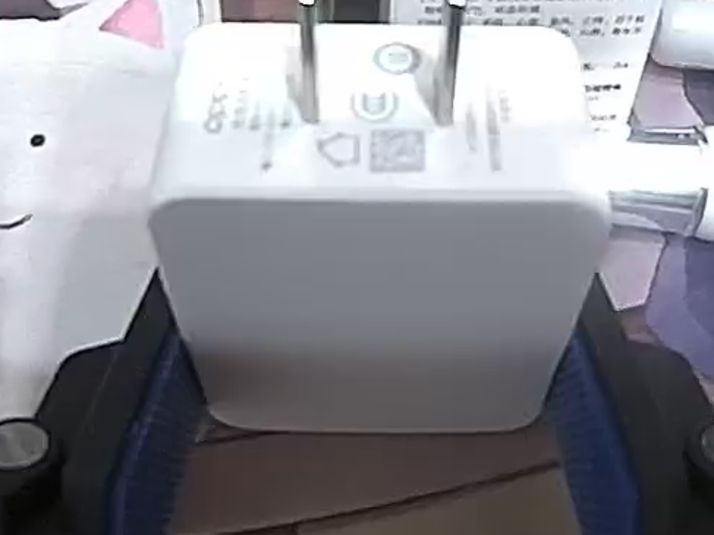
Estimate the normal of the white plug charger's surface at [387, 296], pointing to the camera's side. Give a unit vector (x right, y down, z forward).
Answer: x=-0.04, y=0.82, z=-0.57
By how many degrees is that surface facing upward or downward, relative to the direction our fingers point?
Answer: down by 26 degrees
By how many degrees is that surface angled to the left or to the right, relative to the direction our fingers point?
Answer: left by 2 degrees
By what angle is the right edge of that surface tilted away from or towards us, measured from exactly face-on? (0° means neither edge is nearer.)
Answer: towards by 1 degree
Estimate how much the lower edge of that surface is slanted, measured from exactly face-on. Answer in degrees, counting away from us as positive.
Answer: 57
